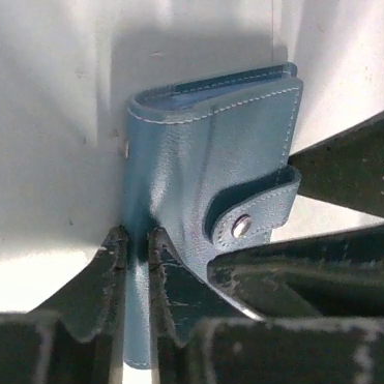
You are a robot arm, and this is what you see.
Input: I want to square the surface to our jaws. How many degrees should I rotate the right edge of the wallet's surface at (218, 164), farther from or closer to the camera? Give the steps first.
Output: Normal (right, down, forward): x=0.63, y=0.41, z=-0.66
Line between the fingertips: x=0.99, y=-0.01, z=0.10
Result: turn it closer to the camera by 34 deg
